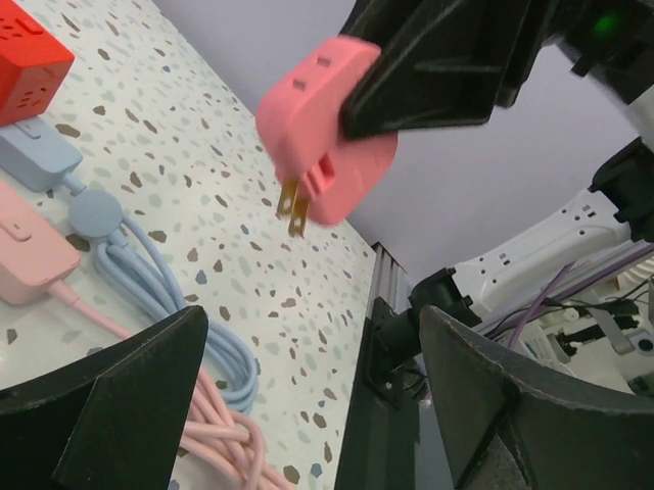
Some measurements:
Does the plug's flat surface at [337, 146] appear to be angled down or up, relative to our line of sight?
down
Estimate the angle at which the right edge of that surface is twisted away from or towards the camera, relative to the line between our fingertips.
44° away
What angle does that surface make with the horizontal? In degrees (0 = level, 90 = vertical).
61°
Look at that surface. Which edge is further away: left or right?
right
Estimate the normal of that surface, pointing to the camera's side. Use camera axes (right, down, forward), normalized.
[0.70, 0.45, -0.56]
